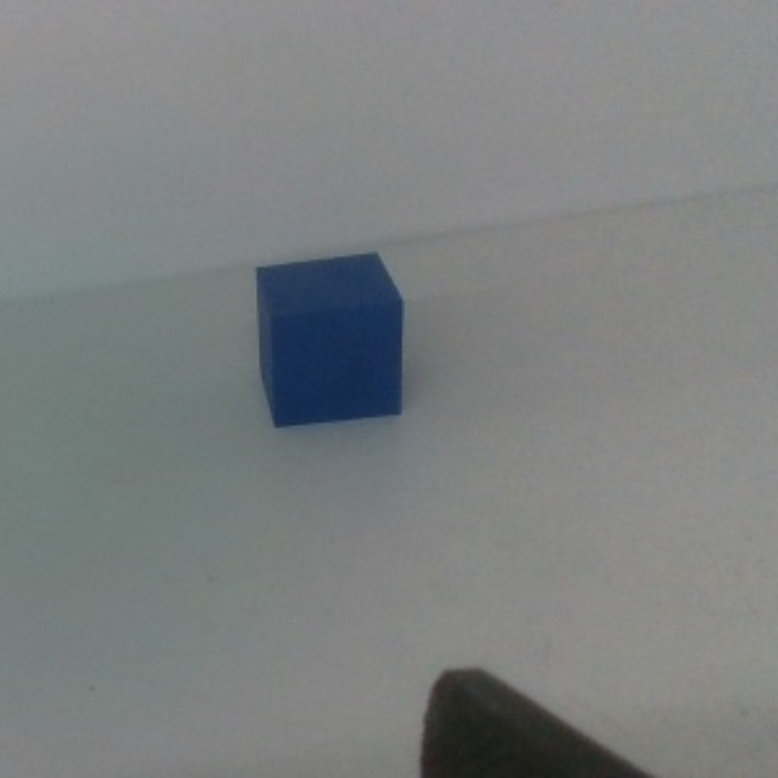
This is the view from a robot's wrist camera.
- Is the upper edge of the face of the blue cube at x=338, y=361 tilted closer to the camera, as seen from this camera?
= Yes.
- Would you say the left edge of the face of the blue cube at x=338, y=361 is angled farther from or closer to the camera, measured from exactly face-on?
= Closer to the camera.
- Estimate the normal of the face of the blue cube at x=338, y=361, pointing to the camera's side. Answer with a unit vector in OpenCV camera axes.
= x=0.17, y=0.61, z=-0.77
